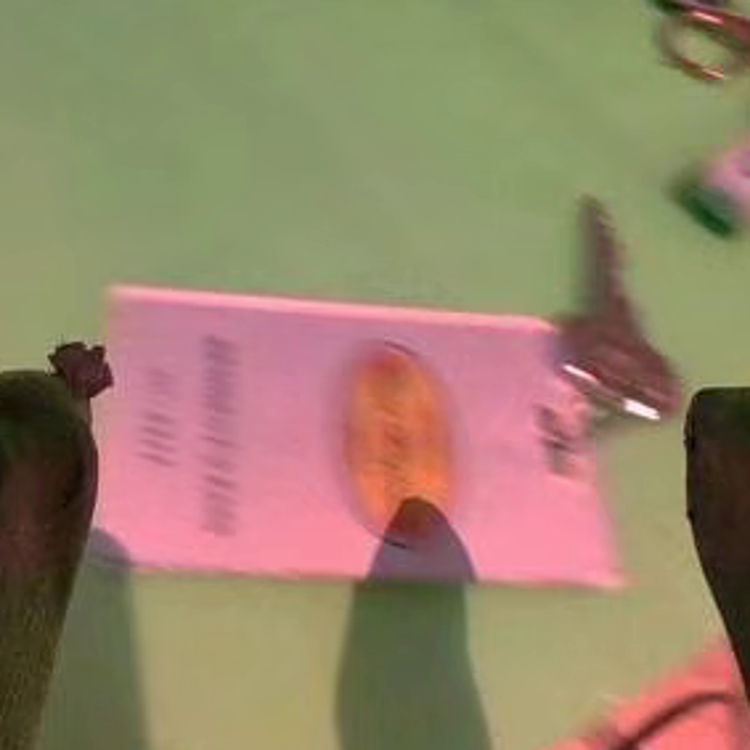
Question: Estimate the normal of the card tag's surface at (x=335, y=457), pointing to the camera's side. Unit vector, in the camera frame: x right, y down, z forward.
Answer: x=0.21, y=-0.56, z=-0.80

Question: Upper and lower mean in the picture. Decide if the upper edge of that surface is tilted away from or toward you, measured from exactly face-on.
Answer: Away from me

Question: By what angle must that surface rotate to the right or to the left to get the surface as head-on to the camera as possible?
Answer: Turn it 12° to the left

